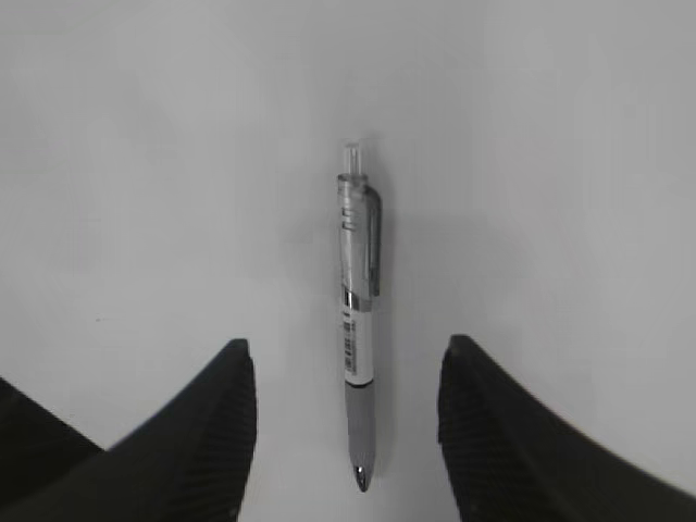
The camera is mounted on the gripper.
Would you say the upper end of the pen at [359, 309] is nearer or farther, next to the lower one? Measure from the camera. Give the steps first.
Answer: Ends: upper [358, 143]; lower [361, 491]
Axis, lower to upper (right, down, forward): x=-0.01, y=-0.95, z=-0.32
Result: Nearer.
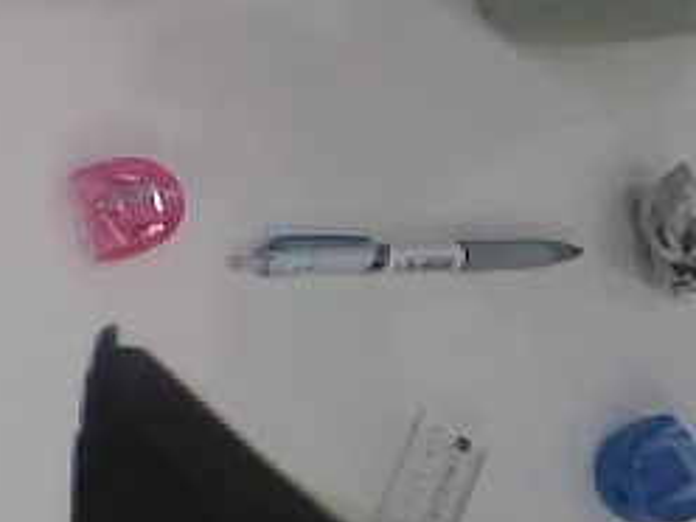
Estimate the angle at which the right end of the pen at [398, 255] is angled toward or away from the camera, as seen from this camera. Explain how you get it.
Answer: Ends: right [582, 256]; left [231, 255]
Axis, left to right (right, down, forward): x=0.86, y=-0.02, z=0.50
Result: Away by 32 deg.
